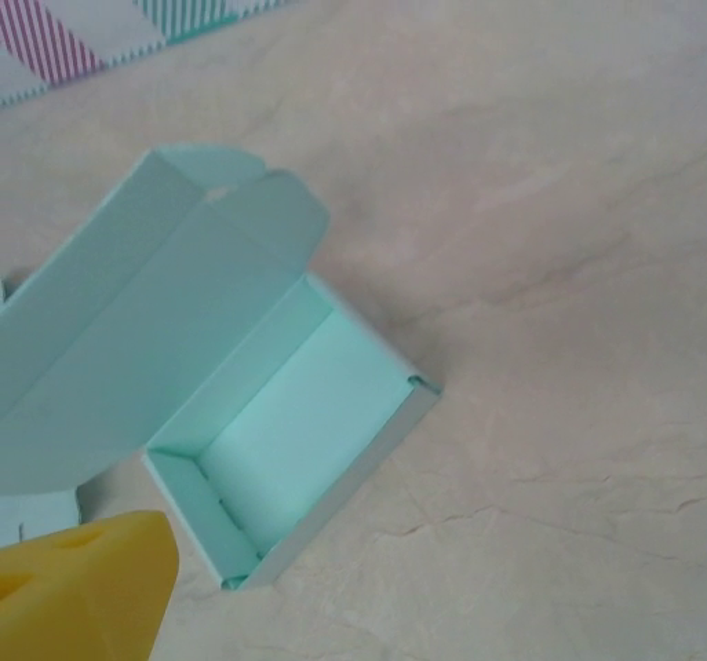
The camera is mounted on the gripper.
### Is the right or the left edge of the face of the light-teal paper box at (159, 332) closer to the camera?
the left edge

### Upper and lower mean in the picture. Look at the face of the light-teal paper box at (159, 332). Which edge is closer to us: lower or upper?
the upper edge

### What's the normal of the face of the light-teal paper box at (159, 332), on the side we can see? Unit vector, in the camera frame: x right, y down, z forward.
(0.66, 0.65, -0.39)

